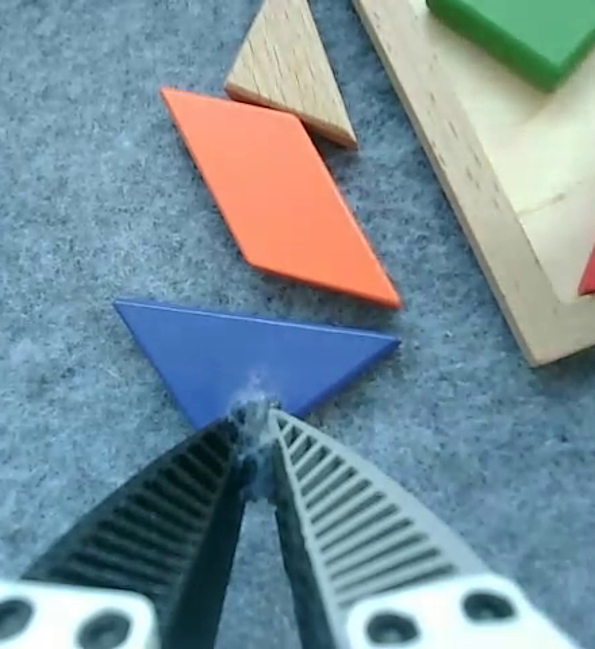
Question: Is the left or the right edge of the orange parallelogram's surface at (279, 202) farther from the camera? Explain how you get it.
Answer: Normal (right, down, forward): (-0.17, -0.09, -0.98)
Result: The left edge

